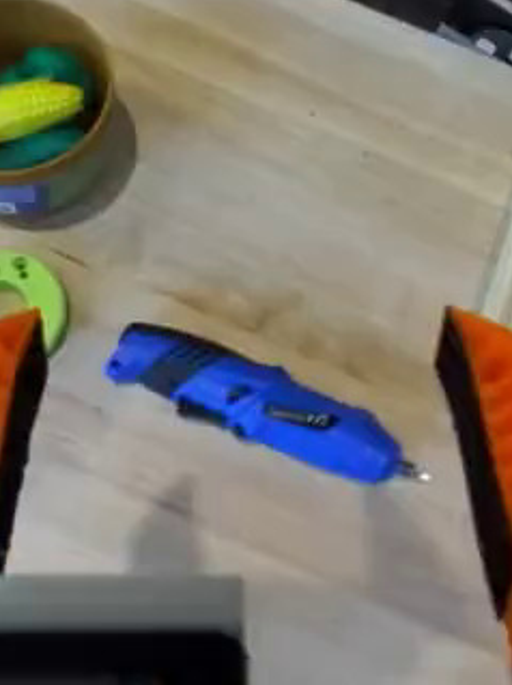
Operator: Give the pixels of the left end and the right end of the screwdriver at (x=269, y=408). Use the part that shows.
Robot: (x=116, y=342) and (x=429, y=477)
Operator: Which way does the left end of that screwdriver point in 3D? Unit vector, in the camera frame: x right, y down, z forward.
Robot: x=-0.92, y=-0.39, z=0.05
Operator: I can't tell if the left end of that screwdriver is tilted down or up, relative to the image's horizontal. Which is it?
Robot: Up
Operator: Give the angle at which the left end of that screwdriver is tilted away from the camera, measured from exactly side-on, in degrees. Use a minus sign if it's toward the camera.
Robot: 0
